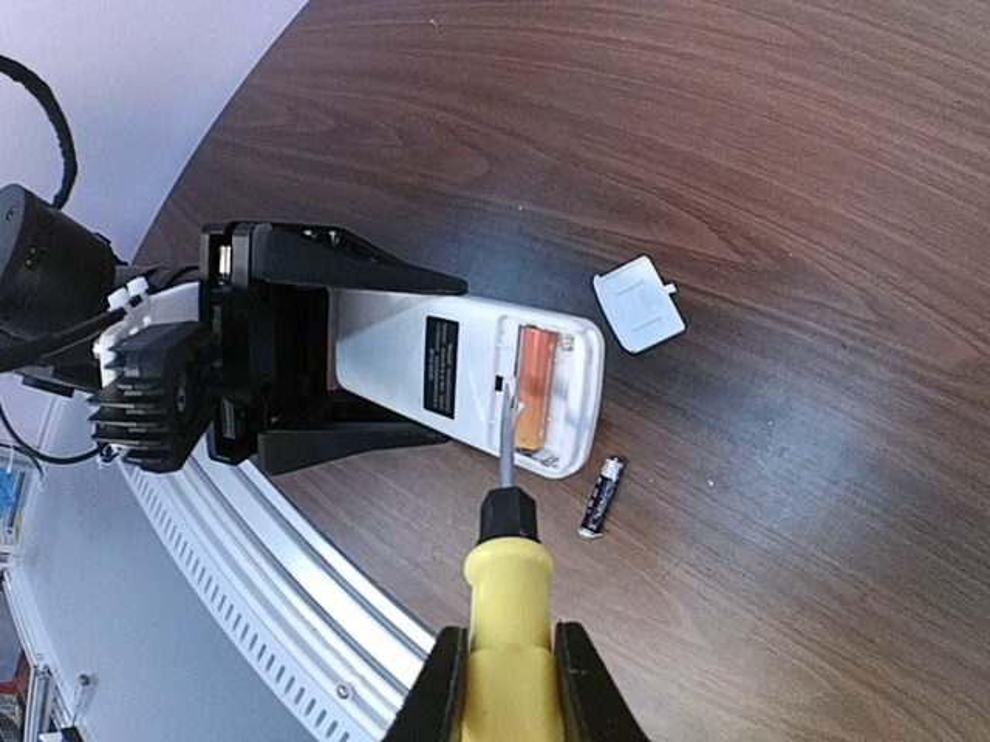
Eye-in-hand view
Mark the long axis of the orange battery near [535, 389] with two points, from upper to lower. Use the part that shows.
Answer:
[540, 327] and [528, 451]
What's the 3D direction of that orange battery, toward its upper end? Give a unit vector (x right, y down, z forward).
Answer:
(0.07, -0.96, -0.26)
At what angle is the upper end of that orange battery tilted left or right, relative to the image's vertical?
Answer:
Right by 5°.
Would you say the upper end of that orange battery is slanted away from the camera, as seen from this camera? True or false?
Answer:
False.
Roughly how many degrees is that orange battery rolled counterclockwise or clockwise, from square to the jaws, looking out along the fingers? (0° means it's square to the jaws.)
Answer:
Clockwise by 6°.
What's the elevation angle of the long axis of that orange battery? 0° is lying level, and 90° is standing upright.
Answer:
27°.
